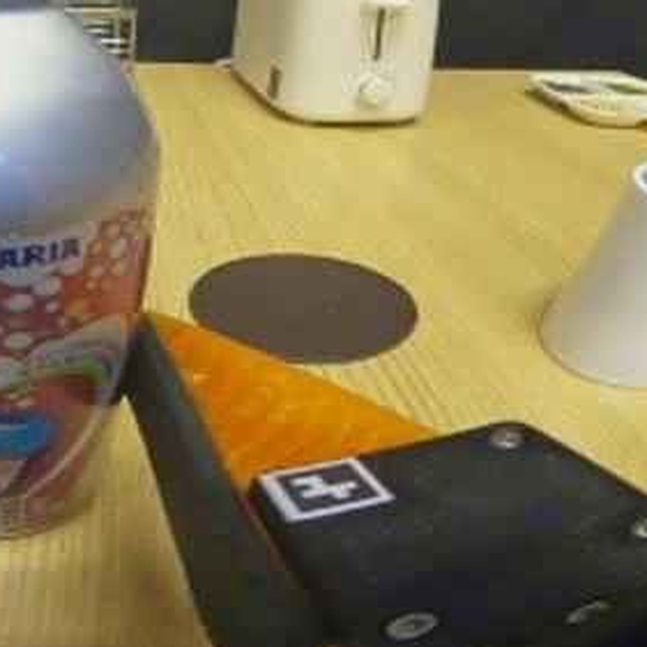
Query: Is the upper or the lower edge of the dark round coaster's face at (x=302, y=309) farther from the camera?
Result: Upper
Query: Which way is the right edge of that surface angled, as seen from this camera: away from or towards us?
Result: Away
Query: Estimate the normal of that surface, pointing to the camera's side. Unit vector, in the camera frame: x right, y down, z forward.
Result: [0.23, -0.80, -0.55]
